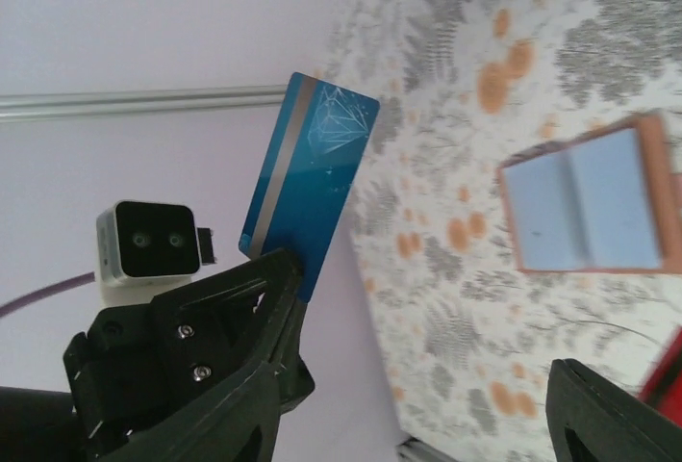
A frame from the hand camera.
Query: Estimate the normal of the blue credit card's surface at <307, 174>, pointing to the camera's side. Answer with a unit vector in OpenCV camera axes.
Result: [-0.47, 0.08, -0.88]
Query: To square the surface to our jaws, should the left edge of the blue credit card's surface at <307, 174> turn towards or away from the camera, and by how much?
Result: Turn it 17 deg towards the camera.
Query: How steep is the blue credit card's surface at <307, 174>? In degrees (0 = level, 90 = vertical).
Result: 43 deg.
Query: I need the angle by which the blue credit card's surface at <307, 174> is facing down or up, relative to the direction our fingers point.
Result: 20 deg up.
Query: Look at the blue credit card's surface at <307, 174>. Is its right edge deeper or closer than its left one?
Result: Closer.
